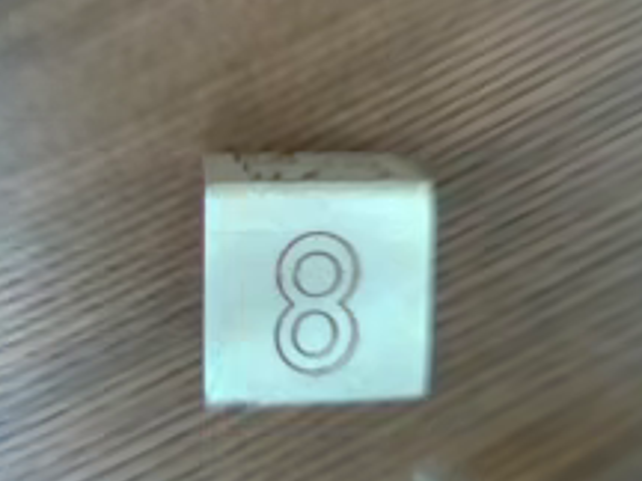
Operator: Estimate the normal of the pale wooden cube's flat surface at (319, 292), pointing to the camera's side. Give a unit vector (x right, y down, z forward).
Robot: (0.10, 0.24, -0.96)
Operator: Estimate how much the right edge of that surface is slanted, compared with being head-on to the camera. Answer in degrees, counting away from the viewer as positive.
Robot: 6
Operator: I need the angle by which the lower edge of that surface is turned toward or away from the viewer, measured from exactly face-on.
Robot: away from the viewer by 17 degrees
